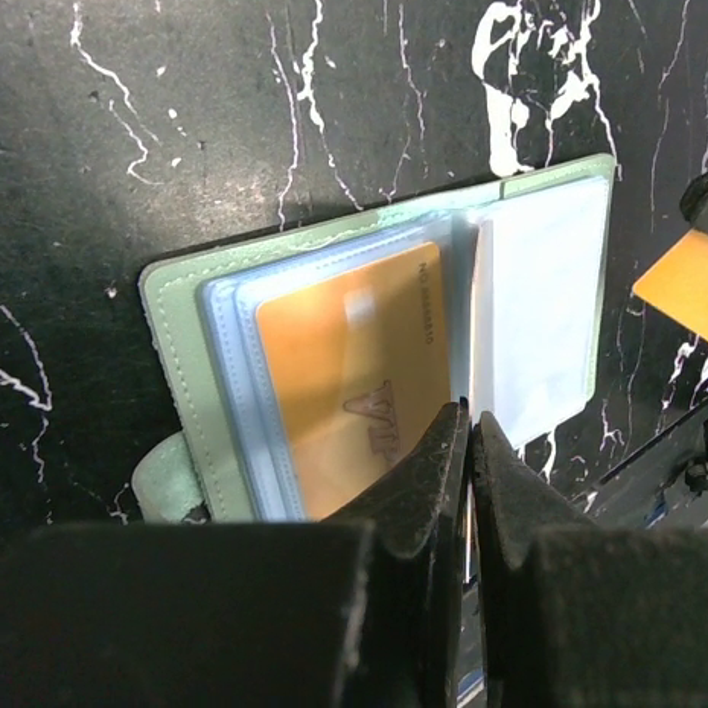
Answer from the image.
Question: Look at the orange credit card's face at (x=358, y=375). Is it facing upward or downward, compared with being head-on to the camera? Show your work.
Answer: Normal (right, down, forward): (0.54, 0.33, -0.77)
Result: downward

